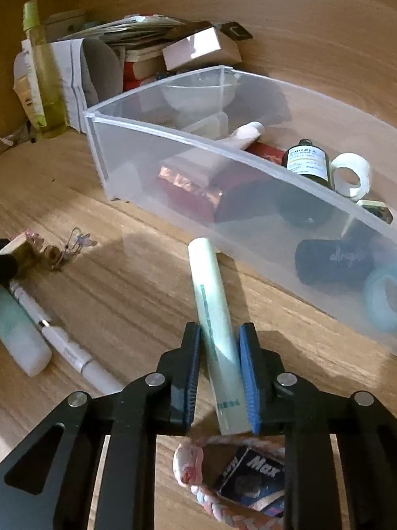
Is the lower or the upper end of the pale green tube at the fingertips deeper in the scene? upper
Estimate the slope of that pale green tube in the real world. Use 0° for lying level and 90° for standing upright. 2 degrees
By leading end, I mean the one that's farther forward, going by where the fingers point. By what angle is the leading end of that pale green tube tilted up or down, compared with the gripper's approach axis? 39 degrees up
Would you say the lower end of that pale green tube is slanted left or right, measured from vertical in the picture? right
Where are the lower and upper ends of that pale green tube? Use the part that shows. (236, 433) and (199, 238)
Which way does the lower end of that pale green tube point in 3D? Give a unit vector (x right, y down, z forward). x=0.13, y=0.79, z=-0.60
